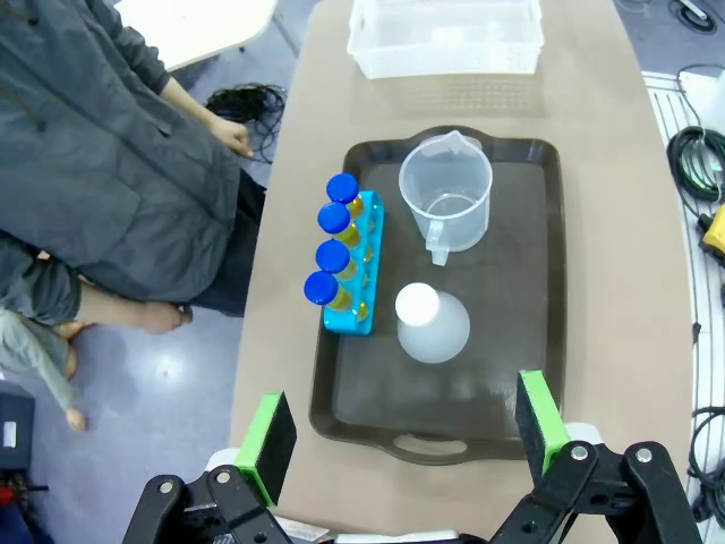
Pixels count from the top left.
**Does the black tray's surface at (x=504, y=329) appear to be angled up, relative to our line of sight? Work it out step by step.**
Normal (right, down, forward): [-0.28, -0.28, -0.92]
Result: Yep

